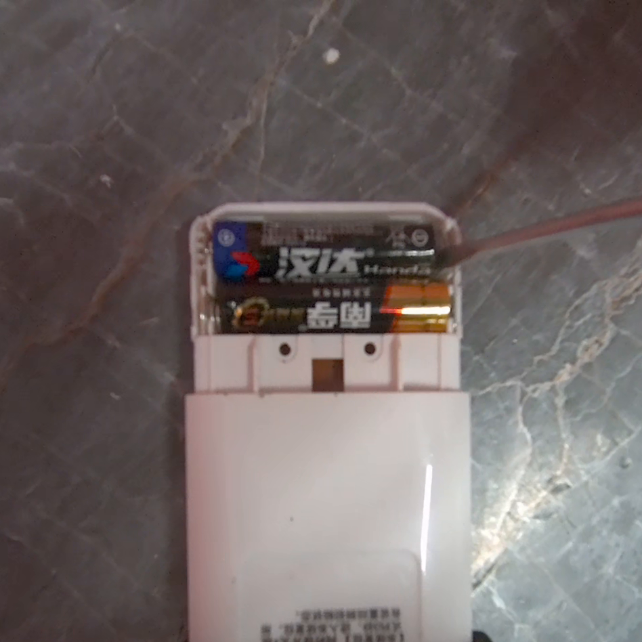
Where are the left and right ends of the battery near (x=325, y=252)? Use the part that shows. (x=213, y=256) and (x=438, y=249)
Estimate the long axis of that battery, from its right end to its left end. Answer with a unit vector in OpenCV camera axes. x=-1.00, y=0.04, z=-0.04
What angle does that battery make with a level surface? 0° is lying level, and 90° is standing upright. 2°.
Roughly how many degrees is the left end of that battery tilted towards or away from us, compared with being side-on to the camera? 3° towards.
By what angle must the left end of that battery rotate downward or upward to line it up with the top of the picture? Turn it 2° up.
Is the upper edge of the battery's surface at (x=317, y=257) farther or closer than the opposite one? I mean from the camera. Farther.
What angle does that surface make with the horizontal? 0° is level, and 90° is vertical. 3°.
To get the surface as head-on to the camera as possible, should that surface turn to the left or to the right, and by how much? Turn it 1° left.
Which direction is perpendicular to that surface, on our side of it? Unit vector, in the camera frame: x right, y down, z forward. x=0.03, y=-0.20, z=-0.98
